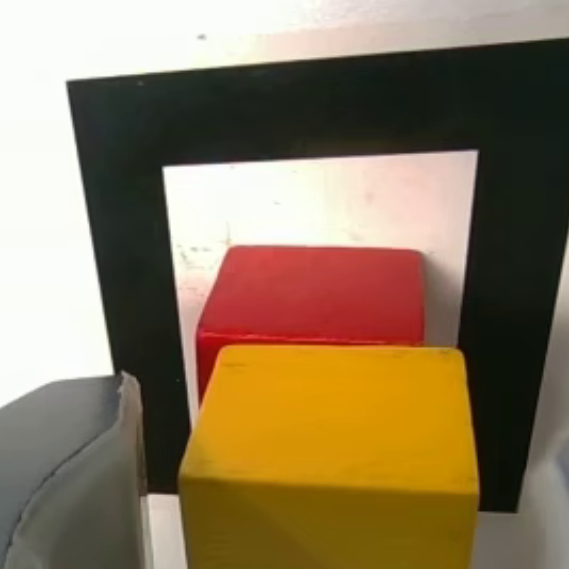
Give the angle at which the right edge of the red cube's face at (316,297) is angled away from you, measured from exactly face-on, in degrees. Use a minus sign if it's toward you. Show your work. Normal (right, down, forward): [0.00, -0.90, -0.43]
Result: 3
